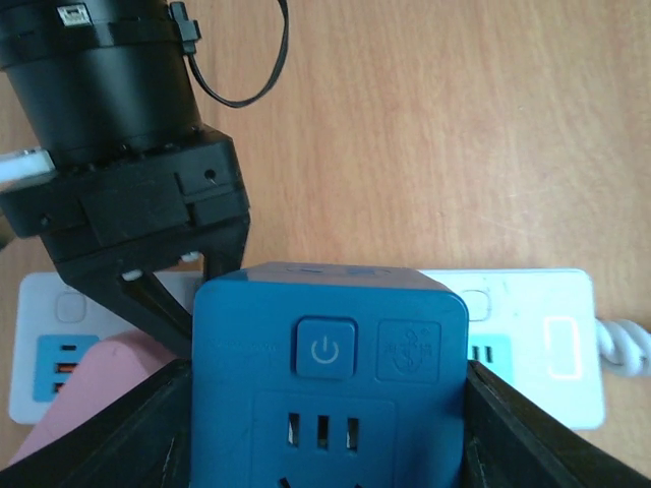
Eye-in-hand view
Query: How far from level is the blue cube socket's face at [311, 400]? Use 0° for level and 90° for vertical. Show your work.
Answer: Normal (right, down, forward): (-0.04, 0.01, -1.00)
Up: (-0.03, -0.12, -0.99)
Result: 8°
